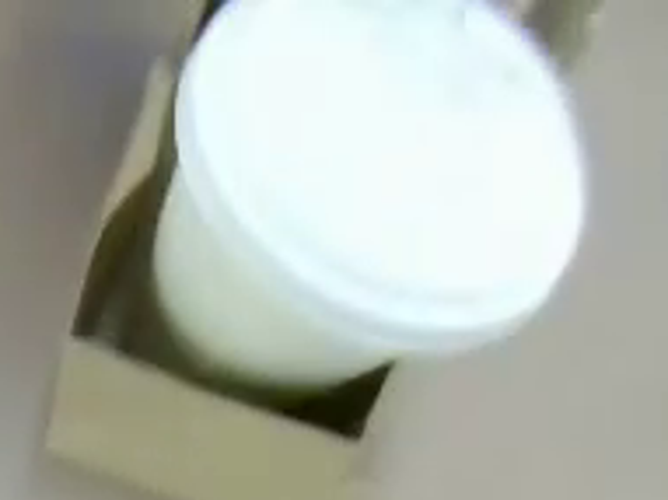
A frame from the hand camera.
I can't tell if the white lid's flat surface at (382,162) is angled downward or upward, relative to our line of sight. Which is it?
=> Upward.
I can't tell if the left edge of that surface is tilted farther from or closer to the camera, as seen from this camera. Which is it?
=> Closer to the camera.
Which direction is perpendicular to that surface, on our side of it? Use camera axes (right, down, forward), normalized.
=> (0.30, -0.29, -0.91)
